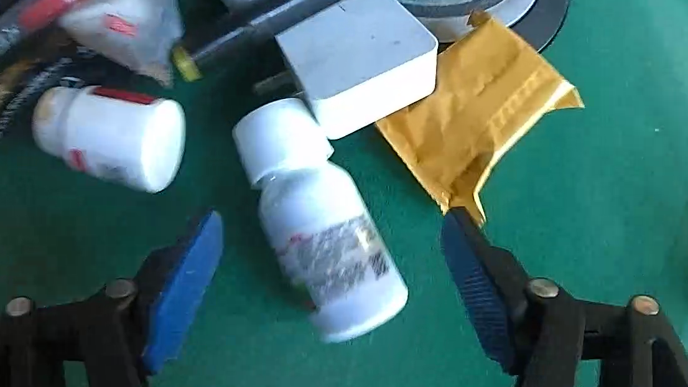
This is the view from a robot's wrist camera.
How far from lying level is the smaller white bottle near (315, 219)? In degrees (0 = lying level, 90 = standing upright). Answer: 7 degrees.
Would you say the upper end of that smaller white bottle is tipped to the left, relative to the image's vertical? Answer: Yep.
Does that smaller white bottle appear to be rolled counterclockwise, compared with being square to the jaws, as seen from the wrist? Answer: Yep.
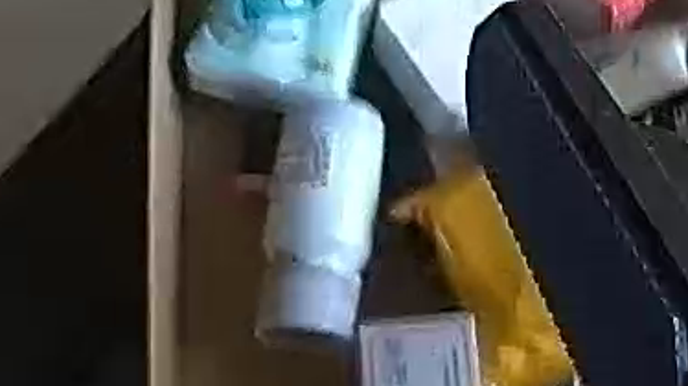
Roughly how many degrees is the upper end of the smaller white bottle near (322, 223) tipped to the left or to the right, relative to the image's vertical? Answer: 7 degrees right.
